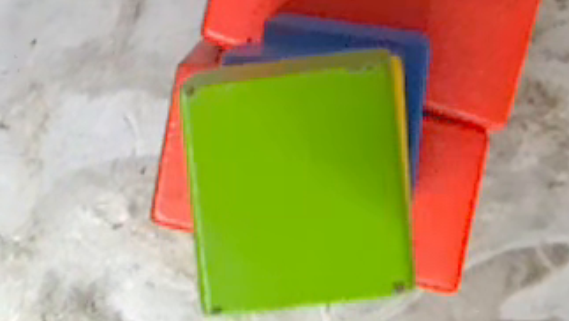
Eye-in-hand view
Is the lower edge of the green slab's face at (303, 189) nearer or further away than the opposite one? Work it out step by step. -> Normal (right, down, forward): [-0.10, 0.25, -0.96]
Result: further away
